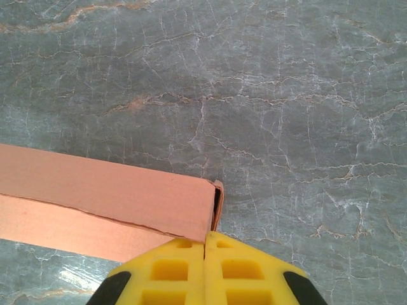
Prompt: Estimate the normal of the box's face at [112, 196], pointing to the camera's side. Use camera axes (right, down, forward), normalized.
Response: (0.04, -0.72, -0.70)

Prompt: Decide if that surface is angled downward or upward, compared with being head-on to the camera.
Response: Up.

